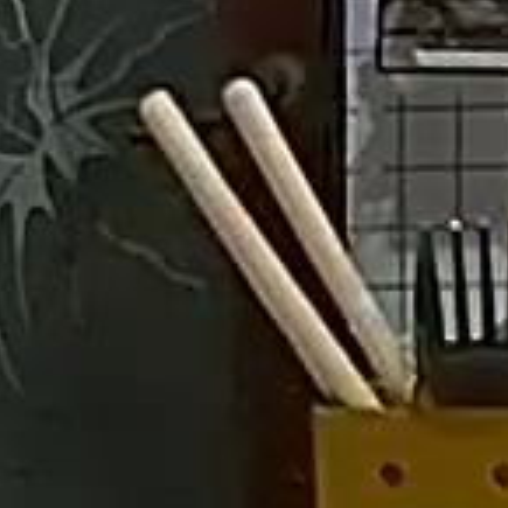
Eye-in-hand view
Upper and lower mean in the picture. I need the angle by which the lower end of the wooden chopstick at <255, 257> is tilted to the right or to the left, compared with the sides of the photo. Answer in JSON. {"direction": "right", "degrees": 35}
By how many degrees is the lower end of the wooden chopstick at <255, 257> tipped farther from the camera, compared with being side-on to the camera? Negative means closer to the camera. 7
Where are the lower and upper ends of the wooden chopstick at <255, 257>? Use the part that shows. <368, 420> and <143, 93>
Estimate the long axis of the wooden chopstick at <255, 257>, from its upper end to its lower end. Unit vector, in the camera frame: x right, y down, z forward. (0.57, 0.81, 0.13)
